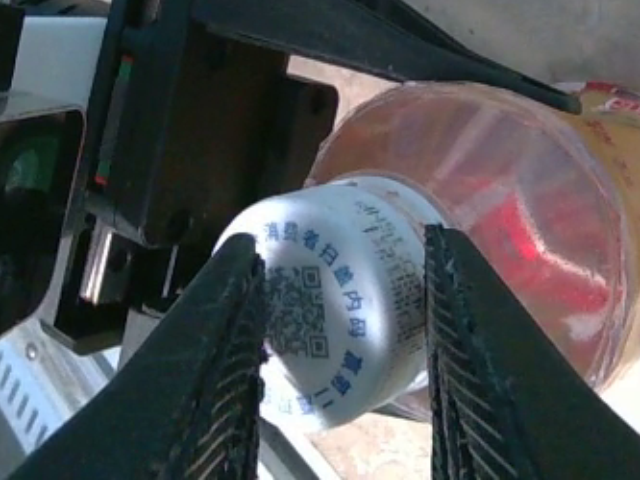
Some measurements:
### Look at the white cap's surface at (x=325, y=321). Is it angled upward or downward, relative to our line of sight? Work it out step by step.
Normal (right, down, forward): (-0.41, 0.15, -0.90)
Result: downward

